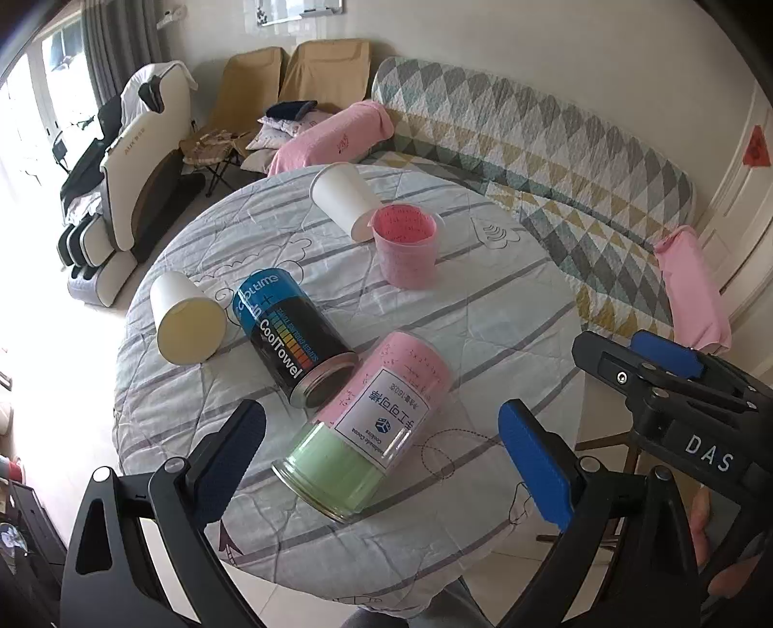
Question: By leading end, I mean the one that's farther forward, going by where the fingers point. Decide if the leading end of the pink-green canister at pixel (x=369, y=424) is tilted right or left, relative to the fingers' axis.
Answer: right

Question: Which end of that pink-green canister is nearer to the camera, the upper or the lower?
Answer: the lower end

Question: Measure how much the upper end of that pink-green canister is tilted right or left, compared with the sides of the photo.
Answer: right by 35°

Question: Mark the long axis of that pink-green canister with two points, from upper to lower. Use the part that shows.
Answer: (x=426, y=341) and (x=310, y=504)

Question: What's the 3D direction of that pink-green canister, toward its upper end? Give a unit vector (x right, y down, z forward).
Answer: [0.54, -0.70, 0.46]

